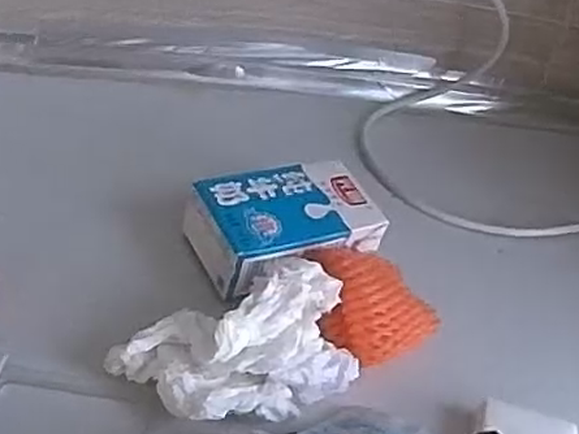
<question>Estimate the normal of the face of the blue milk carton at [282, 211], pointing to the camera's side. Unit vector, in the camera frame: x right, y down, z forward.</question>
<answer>[0.24, -0.73, -0.65]</answer>
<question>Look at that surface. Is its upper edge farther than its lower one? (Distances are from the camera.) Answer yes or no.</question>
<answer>Yes.</answer>
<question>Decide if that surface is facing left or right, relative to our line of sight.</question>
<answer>Right.</answer>
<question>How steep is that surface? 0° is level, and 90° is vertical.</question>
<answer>0 degrees.</answer>
